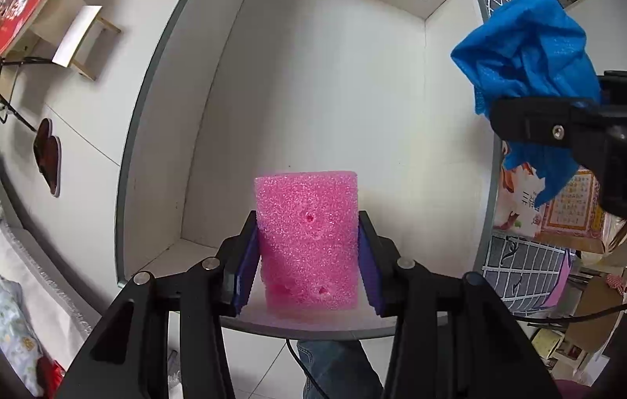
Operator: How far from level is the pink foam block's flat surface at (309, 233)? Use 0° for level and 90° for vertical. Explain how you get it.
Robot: Normal (right, down, forward): (-0.04, 0.14, -0.99)
Up: (0.16, 0.12, -0.98)
Result: 12 degrees
